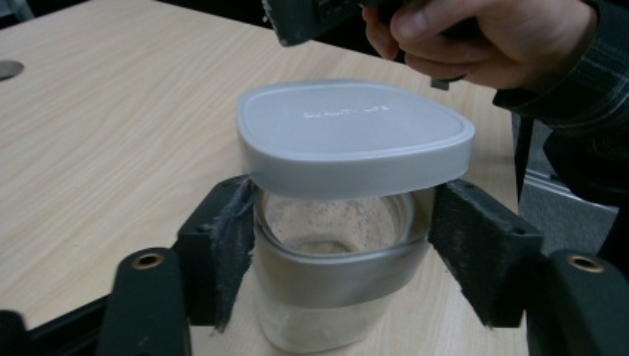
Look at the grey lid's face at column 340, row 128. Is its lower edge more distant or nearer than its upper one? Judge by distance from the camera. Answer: nearer
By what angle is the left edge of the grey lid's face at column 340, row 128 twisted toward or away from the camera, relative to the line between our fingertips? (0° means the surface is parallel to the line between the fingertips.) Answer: toward the camera by 1°
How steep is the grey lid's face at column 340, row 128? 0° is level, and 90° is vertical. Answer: 13°
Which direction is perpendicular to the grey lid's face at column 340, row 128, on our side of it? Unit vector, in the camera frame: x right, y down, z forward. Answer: (0.01, -0.83, -0.56)
